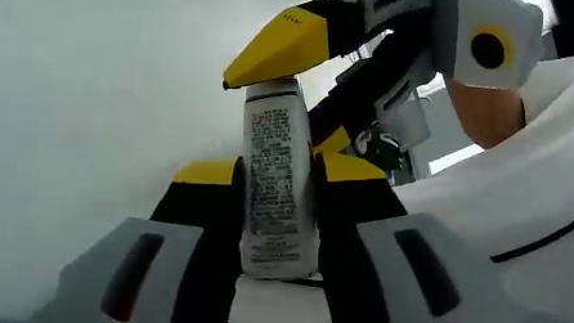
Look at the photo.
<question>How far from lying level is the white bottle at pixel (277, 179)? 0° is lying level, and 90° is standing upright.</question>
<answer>0 degrees</answer>
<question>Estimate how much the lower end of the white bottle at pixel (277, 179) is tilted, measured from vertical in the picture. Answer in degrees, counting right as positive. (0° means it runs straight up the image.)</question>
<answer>0</answer>
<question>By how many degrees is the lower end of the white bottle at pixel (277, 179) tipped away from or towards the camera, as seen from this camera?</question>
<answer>towards by 15 degrees</answer>
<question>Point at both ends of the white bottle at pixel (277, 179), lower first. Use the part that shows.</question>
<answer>(277, 278) and (277, 77)</answer>
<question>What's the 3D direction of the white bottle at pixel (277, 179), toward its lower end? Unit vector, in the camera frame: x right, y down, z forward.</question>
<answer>x=0.02, y=0.96, z=-0.28</answer>
